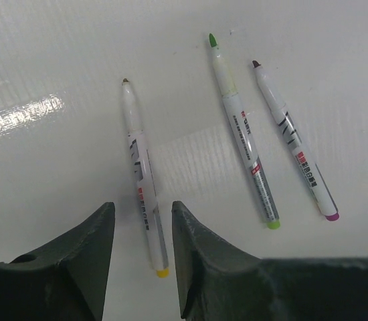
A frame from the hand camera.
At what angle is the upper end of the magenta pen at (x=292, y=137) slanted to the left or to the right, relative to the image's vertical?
27 deg left
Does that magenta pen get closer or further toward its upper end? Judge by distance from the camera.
closer
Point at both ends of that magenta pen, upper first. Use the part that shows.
(x=253, y=60) and (x=334, y=221)
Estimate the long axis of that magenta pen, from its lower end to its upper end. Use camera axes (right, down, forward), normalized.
x=-0.53, y=-0.78, z=-0.34
